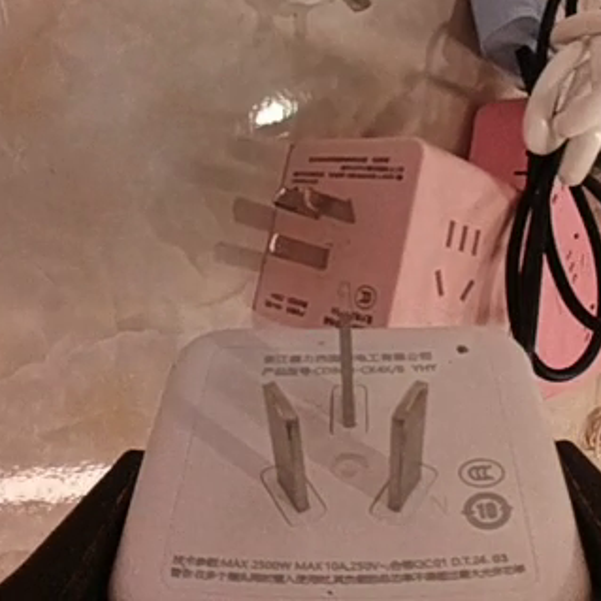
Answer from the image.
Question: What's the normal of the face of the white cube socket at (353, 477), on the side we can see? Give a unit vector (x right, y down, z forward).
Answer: (-0.06, -0.77, -0.63)

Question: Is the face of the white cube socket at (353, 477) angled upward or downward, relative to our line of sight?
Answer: up

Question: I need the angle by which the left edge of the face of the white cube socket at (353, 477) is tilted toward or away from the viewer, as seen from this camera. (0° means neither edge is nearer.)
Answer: away by 1 degree

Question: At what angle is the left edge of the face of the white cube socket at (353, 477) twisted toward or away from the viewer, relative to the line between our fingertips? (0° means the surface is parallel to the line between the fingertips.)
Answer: away by 1 degree

